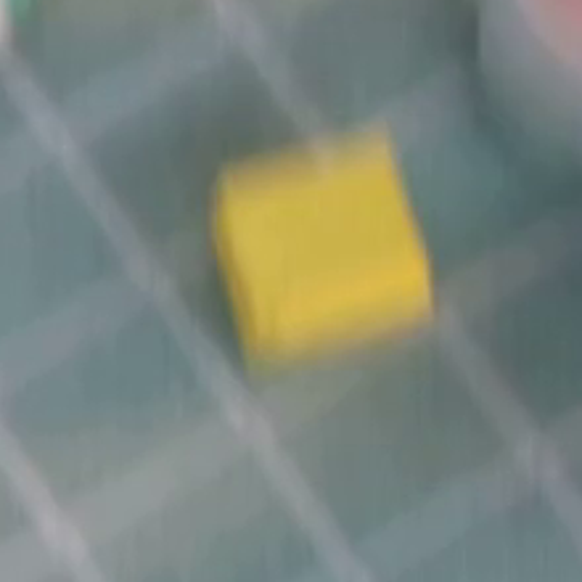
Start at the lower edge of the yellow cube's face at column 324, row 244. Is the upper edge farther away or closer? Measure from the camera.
Farther away.
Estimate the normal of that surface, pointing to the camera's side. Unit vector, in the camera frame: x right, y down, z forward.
x=0.05, y=-0.21, z=-0.98
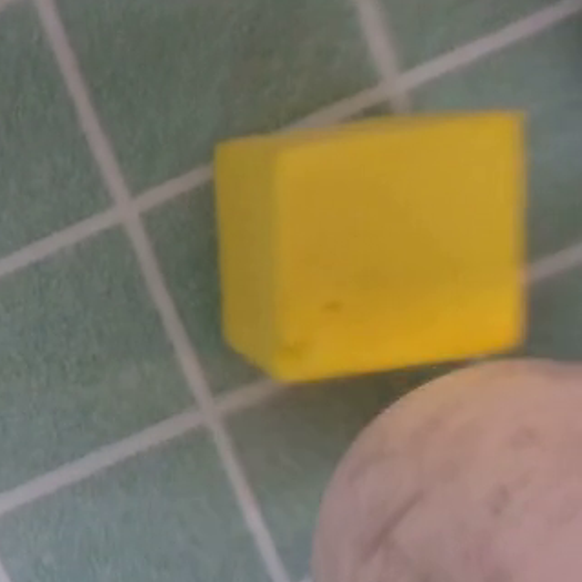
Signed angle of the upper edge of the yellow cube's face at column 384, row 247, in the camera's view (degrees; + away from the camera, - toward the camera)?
-5
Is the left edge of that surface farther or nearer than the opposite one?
Nearer.
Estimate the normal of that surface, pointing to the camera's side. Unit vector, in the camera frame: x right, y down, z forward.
x=0.26, y=0.12, z=-0.96
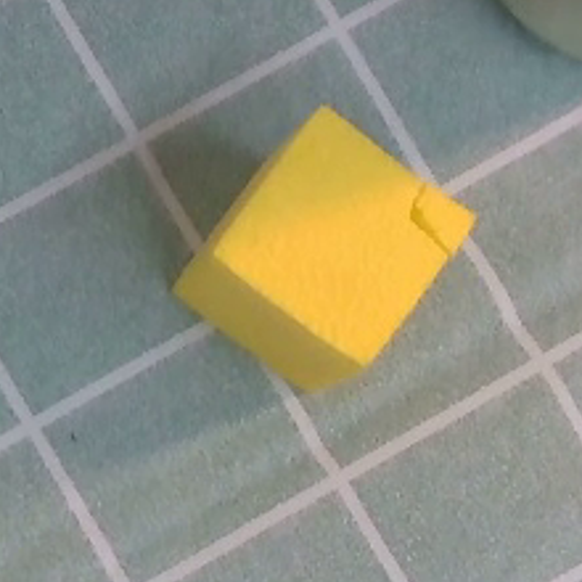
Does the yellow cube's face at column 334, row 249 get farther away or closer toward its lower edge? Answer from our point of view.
Closer.
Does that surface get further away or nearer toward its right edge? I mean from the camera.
Further away.
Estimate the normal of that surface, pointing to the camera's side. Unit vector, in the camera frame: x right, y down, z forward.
x=0.28, y=-0.21, z=-0.94
